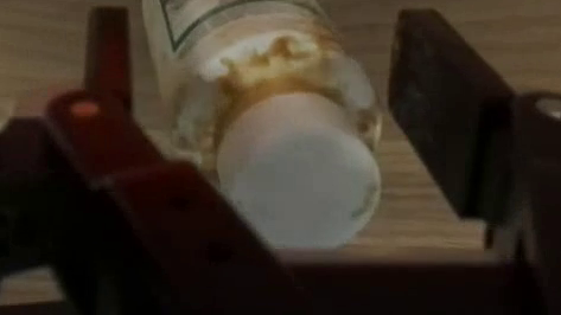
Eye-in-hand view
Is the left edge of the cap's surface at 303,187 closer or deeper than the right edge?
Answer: closer
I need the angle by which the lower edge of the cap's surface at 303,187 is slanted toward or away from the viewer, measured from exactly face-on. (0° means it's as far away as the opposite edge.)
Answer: away by 31°
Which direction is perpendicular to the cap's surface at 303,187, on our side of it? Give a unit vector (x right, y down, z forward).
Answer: x=0.19, y=0.48, z=-0.86
